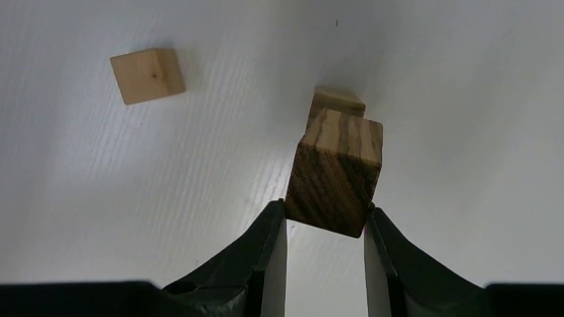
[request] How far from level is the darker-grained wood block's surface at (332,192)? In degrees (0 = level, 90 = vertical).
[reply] 10 degrees
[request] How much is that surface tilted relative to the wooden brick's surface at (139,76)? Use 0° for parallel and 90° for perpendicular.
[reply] 11 degrees
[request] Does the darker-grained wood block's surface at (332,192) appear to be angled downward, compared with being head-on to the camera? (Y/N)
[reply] Y
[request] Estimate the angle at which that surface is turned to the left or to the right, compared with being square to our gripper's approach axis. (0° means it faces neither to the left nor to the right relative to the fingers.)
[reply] to the left by 9 degrees
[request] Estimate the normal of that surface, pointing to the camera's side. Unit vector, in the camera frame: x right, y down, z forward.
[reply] (-0.25, 0.30, -0.92)
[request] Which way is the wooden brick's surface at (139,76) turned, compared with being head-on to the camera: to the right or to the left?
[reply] to the left
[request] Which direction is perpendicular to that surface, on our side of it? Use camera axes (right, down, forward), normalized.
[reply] (-0.07, 0.24, -0.97)
